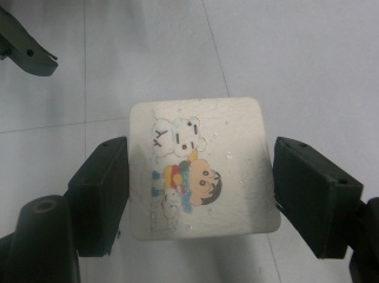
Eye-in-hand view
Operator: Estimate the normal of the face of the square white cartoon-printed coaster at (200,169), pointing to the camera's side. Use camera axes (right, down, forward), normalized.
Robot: (0.04, -0.32, -0.95)
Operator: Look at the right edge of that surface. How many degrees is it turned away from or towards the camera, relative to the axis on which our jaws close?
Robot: Towards the camera by 1 degree.
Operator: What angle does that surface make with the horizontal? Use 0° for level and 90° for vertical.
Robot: 5 degrees.
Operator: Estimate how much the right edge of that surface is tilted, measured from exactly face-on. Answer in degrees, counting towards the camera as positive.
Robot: -5
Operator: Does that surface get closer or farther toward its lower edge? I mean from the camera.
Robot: Closer.
